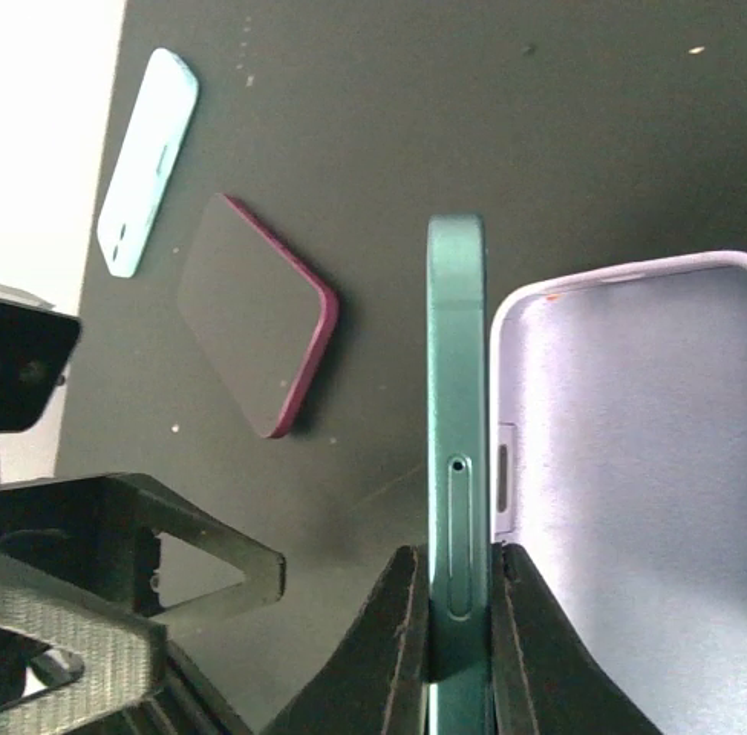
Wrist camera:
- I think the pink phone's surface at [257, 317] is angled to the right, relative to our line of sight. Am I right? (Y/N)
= N
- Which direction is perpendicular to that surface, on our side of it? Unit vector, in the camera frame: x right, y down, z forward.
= x=-0.78, y=-0.12, z=-0.62
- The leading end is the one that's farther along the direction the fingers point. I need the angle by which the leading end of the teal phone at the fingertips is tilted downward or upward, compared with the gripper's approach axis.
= 58 deg up.
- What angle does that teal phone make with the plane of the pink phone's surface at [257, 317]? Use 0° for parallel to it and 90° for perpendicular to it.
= 2 deg.
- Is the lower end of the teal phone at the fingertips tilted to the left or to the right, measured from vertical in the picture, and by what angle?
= 1 deg right.
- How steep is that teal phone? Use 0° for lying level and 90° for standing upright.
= 1 deg.
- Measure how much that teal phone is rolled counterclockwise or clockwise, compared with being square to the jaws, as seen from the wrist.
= 1 deg CCW.
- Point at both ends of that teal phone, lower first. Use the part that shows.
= [461, 734] and [453, 215]
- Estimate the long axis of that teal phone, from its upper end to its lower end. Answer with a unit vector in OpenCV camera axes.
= x=0.00, y=0.99, z=-0.12
